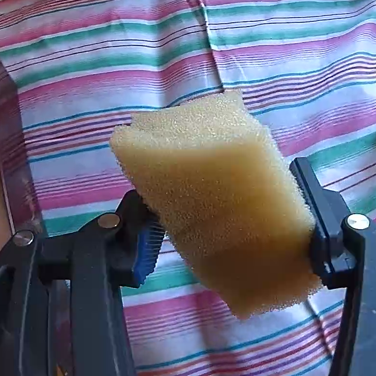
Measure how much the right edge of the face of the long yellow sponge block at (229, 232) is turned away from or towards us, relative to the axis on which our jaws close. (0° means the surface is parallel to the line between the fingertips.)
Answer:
Away by 1 degree.
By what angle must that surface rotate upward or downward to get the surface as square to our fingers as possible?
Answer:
Turn it down by 6 degrees.
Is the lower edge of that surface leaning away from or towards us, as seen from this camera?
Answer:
Away.
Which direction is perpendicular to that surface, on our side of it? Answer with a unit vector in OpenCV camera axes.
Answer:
x=-0.12, y=0.49, z=-0.86
